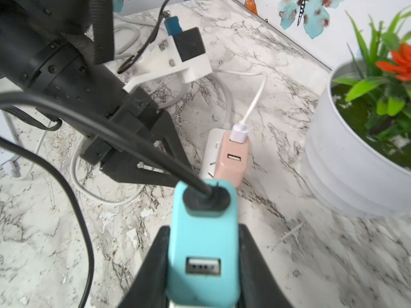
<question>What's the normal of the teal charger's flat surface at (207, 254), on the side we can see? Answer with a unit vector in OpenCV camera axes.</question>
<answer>(0.06, -0.30, -0.95)</answer>
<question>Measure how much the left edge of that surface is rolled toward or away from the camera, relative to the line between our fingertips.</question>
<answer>Toward the camera by 1°</answer>
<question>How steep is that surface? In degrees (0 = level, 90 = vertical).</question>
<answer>14°</answer>
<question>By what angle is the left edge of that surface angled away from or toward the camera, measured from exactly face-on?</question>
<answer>Toward the camera by 4°</answer>
